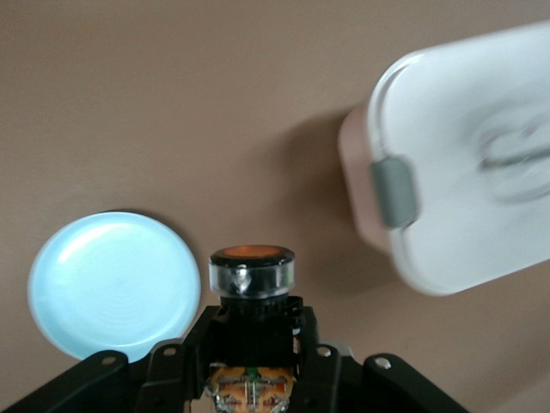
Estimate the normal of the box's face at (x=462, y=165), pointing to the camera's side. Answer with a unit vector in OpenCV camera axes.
[0.22, 0.08, -0.97]
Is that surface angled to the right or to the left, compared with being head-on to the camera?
right
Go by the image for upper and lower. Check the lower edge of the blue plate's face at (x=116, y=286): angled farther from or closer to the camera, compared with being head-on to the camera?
farther
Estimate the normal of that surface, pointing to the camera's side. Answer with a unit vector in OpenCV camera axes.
[0.22, 0.10, -0.97]
